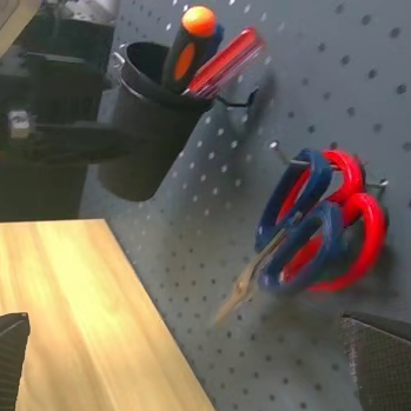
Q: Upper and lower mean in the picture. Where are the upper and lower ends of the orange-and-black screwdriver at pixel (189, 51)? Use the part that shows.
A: (208, 8) and (170, 90)
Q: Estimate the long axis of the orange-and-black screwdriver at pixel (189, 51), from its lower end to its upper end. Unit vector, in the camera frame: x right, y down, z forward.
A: [0.40, -0.52, -0.76]
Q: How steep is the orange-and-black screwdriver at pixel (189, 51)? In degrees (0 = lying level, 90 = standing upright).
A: 64 deg
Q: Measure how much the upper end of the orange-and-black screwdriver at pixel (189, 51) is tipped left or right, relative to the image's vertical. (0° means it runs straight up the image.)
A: 25 deg right
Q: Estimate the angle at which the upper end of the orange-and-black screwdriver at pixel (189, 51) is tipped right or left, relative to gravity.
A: 9 deg right
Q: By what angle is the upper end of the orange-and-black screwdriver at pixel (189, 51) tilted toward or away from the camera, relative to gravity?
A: 25 deg toward
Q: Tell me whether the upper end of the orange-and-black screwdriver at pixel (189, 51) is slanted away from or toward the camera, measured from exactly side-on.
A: toward
